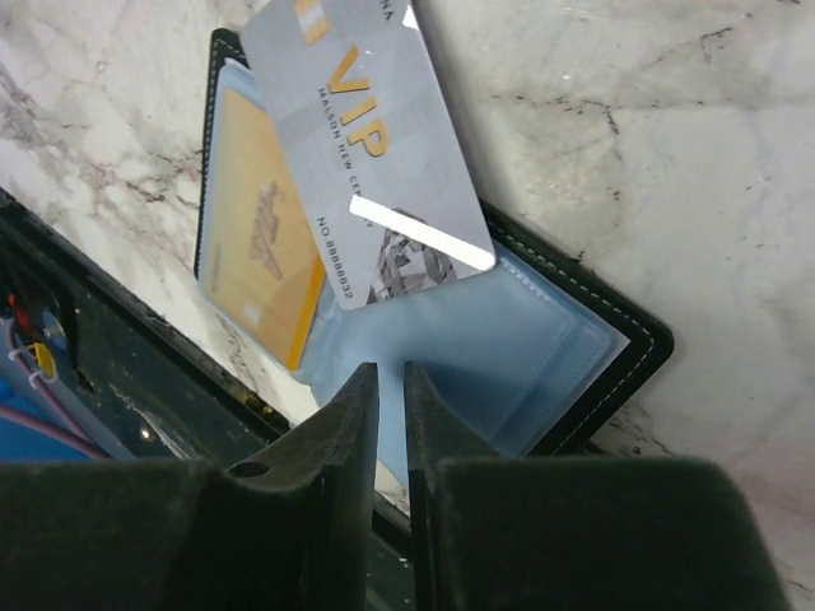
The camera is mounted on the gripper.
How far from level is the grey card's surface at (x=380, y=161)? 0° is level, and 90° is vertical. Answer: 7 degrees
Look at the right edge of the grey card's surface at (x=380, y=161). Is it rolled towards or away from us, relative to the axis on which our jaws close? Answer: towards
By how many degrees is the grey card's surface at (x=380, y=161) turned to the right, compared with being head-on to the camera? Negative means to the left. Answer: -34
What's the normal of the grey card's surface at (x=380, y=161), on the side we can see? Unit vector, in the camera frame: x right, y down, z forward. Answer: [-0.52, 0.28, -0.81]
